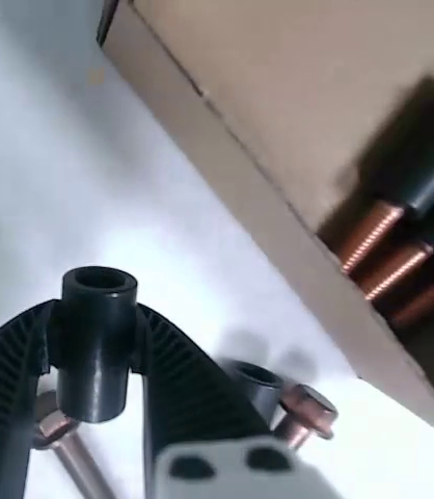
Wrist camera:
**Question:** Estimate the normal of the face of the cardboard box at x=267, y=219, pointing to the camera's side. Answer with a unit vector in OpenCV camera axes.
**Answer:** [-0.74, 0.66, -0.13]

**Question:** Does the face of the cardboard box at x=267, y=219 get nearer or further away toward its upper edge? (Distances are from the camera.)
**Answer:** Nearer.

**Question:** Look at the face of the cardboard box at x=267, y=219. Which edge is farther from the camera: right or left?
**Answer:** The left edge.

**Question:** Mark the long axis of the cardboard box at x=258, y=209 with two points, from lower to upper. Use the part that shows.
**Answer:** x=429, y=427 and x=107, y=15

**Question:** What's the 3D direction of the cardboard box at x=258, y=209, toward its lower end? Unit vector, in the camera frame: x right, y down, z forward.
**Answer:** [0.59, 0.73, 0.34]

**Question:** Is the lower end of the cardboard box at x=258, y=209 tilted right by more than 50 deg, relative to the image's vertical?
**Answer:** No.

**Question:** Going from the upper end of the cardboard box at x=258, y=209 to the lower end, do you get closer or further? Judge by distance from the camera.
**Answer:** Further.

